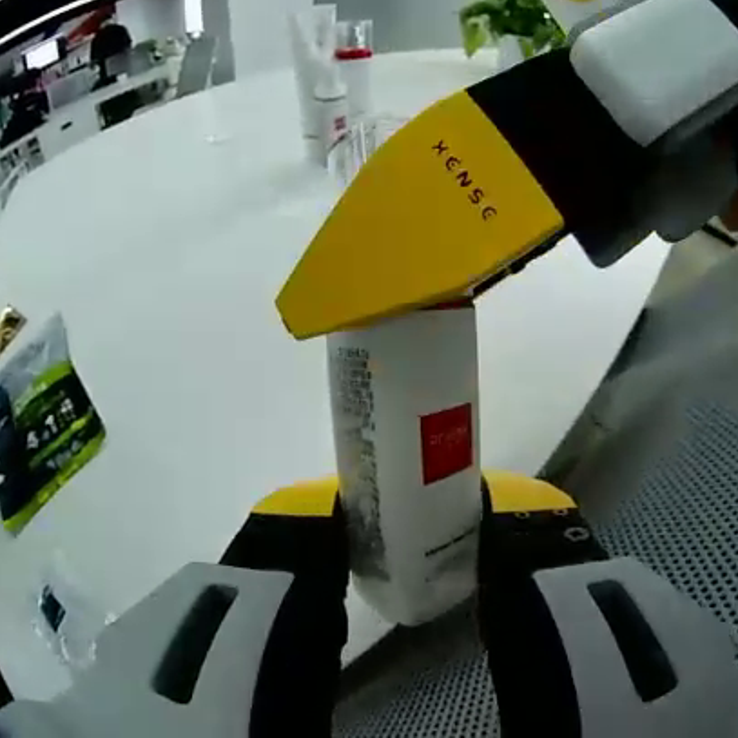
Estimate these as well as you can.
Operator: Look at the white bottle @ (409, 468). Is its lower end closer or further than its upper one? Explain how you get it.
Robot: Ends: lower (424, 624); upper (397, 307)
Axis, upper to lower (right, down, forward): (0.08, 0.97, 0.22)
Result: Further.
